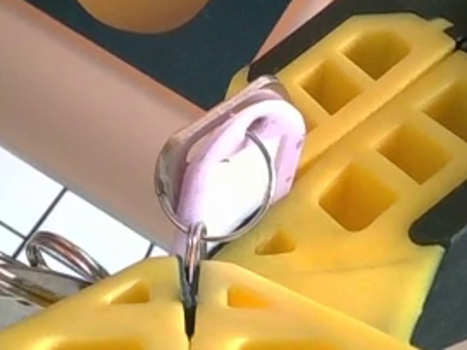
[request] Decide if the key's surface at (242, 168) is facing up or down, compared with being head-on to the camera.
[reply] down
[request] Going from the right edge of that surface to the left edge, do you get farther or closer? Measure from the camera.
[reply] closer
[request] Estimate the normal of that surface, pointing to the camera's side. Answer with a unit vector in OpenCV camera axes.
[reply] (0.62, 0.53, -0.58)
